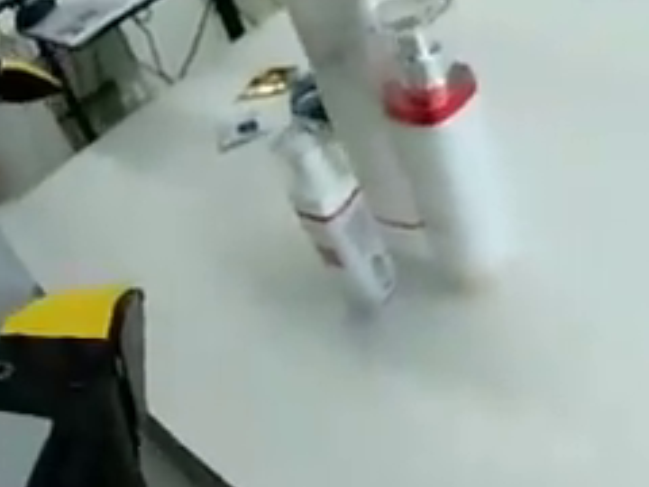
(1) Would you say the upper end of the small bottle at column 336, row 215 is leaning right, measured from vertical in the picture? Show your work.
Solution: Ends: upper column 290, row 124; lower column 385, row 304
Result: no
